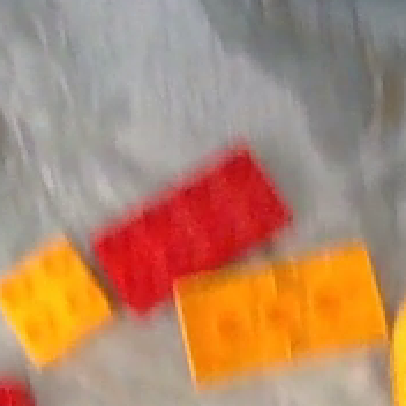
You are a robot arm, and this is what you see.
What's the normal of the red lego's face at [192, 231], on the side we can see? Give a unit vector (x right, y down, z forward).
[-0.15, -0.25, -0.96]
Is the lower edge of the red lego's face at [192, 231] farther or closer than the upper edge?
closer
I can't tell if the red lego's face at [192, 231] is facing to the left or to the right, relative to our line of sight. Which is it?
left
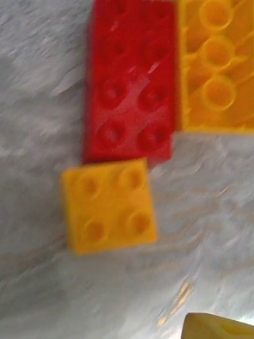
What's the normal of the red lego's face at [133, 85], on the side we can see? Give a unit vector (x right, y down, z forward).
[0.30, -0.17, -0.94]
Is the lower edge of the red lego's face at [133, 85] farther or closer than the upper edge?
closer
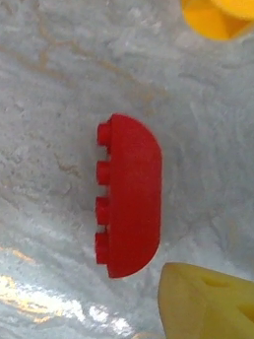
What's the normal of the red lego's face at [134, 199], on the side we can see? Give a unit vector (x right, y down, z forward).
[0.12, 0.05, -0.99]
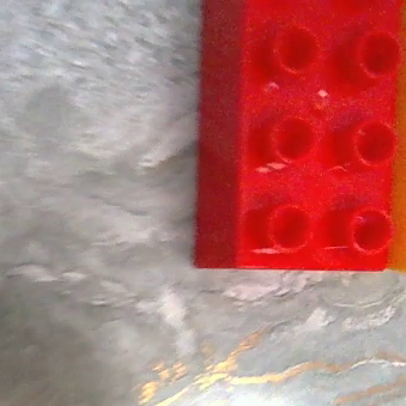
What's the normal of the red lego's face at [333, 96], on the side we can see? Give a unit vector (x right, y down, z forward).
[0.40, -0.11, -0.91]
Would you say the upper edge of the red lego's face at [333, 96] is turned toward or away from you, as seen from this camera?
away
